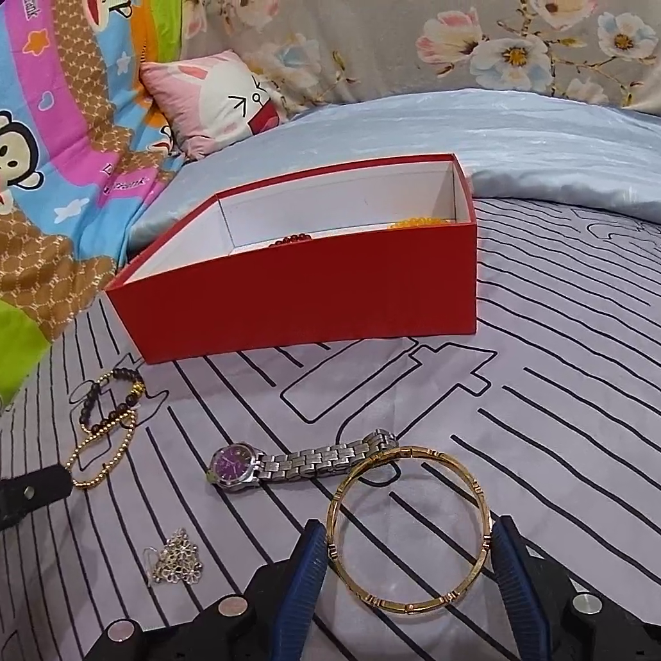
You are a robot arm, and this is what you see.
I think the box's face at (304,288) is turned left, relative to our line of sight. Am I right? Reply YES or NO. YES
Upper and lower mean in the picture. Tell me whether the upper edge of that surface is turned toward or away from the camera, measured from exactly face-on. toward the camera
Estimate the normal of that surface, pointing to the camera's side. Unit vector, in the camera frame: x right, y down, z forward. [-0.17, 0.62, -0.76]
